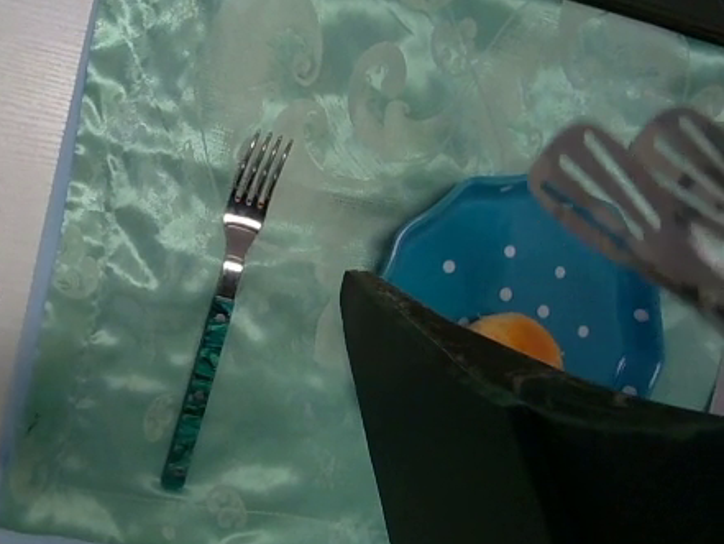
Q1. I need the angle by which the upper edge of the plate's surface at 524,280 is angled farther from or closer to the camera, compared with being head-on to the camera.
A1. Closer to the camera by 6 degrees

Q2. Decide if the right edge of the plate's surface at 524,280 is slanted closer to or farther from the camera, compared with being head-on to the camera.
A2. Farther from the camera

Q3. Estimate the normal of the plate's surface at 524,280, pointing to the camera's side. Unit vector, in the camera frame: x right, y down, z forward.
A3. x=0.39, y=0.09, z=-0.92

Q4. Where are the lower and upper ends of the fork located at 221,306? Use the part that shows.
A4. 171,490 and 267,133

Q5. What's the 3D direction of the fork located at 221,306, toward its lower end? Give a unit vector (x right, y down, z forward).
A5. x=-0.25, y=0.97, z=-0.05

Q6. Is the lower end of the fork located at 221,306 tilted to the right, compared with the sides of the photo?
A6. No

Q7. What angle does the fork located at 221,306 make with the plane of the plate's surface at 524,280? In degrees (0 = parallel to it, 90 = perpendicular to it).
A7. 2 degrees

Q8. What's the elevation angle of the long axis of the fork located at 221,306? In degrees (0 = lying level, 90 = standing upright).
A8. 1 degree

